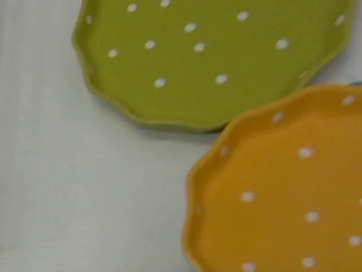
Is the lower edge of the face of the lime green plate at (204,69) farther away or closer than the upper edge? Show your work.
Normal (right, down, forward): (0.02, -0.51, -0.86)
Result: closer
